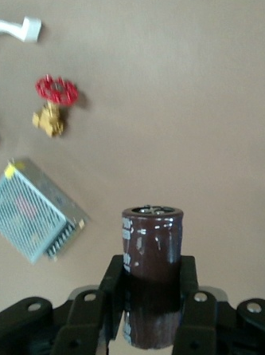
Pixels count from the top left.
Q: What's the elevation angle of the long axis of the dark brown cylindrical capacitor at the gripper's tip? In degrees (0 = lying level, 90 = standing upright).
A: 10 deg.
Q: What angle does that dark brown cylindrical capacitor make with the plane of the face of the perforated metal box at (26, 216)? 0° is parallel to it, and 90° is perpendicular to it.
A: 13 deg.
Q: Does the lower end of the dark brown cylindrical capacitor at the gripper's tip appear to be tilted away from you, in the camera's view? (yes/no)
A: Yes.
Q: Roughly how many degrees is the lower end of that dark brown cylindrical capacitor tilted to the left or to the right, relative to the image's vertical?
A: To the left by 3 deg.
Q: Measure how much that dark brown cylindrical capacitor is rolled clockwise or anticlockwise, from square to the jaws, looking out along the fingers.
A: Clockwise by 4 deg.
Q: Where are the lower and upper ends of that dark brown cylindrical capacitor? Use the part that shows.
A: (149, 349) and (156, 206)
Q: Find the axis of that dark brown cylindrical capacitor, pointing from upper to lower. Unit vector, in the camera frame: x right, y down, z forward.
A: [-0.04, 1.00, 0.07]
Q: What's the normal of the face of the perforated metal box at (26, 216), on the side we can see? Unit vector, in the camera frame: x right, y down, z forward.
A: [-0.35, 0.27, -0.89]
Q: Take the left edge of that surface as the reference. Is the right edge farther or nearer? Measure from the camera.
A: Nearer.
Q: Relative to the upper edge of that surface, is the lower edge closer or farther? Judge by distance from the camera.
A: Farther.
